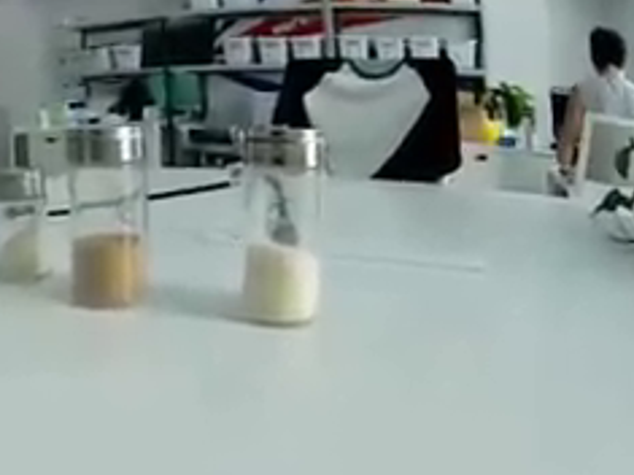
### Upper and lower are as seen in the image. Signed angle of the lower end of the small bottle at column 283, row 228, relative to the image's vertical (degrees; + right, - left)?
-1

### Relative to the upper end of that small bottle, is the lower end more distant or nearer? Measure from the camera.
more distant

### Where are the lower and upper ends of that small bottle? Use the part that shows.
column 278, row 326 and column 283, row 129

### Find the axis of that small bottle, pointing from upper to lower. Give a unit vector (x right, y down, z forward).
x=-0.05, y=0.97, z=0.22

